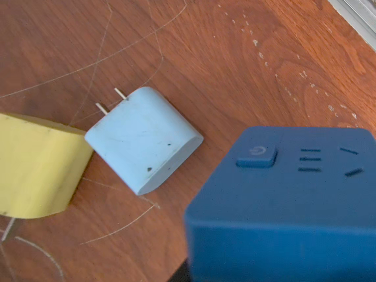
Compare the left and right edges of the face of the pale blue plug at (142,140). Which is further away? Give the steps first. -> Normal (right, down, forward): x=-0.30, y=-0.05, z=-0.95
Result: Left
